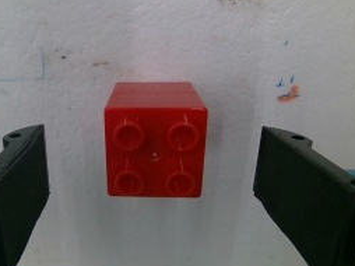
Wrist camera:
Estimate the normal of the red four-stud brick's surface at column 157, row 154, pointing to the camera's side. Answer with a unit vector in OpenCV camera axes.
[0.09, 0.32, -0.94]
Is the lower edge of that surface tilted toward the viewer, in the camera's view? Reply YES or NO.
NO
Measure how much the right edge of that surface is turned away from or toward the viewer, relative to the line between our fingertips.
toward the viewer by 5°
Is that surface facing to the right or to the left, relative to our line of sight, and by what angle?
to the right by 1°
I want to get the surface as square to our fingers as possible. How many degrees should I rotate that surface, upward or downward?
turn it upward by 1°
